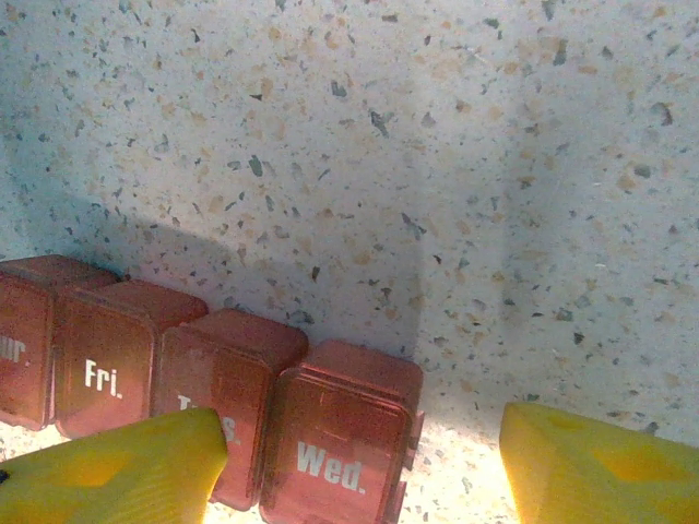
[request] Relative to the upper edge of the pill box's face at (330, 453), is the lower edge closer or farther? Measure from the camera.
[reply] farther
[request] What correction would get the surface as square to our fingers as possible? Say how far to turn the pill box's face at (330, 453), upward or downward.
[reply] turn it downward by 17°
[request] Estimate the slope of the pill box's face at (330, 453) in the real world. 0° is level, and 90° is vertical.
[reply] 1°
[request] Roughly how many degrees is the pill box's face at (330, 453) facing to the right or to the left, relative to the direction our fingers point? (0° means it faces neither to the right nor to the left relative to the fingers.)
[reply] to the left by 18°
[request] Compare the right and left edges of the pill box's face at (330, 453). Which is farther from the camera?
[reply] the left edge
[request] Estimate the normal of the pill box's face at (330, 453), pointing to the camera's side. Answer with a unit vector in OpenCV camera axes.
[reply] x=-0.30, y=0.15, z=-0.94
